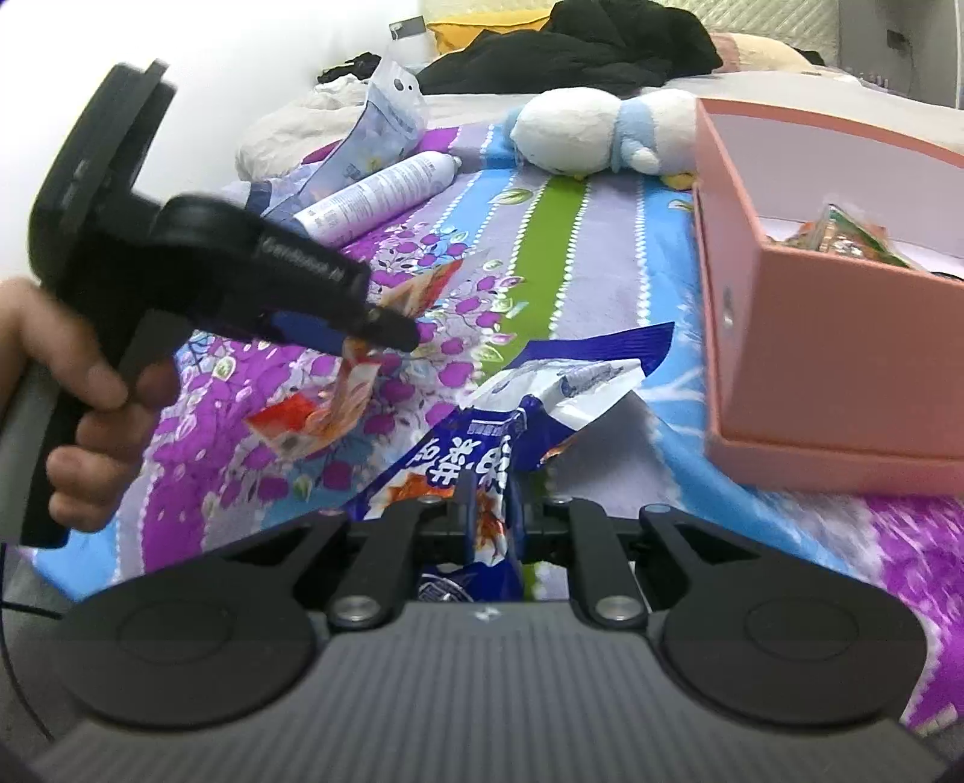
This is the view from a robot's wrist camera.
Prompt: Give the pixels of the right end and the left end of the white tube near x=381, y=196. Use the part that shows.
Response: x=459, y=158 and x=305, y=239

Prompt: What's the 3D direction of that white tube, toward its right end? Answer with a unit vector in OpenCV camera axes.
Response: [0.68, -0.61, 0.40]

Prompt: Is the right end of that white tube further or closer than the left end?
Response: Further.

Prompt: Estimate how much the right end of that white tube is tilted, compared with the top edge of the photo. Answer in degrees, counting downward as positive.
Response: -28

